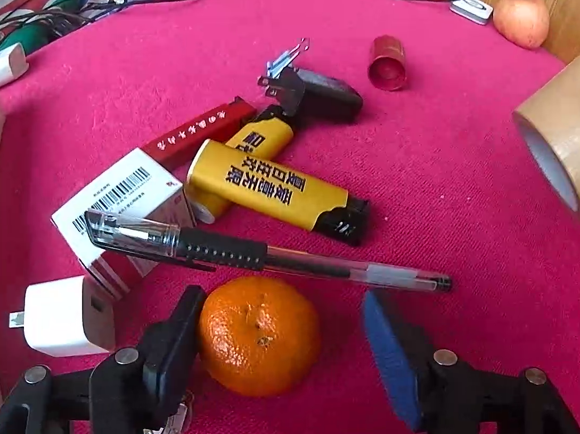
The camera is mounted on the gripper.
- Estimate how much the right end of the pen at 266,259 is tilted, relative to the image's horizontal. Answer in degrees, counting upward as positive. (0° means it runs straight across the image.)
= -9
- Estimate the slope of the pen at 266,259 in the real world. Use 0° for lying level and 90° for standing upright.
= 17 degrees
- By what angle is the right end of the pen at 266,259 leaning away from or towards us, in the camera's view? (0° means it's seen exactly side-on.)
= away by 21 degrees
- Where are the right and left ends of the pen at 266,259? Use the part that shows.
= 452,282 and 83,224
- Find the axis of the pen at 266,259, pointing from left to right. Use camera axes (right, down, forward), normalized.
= x=0.94, y=0.18, z=0.30
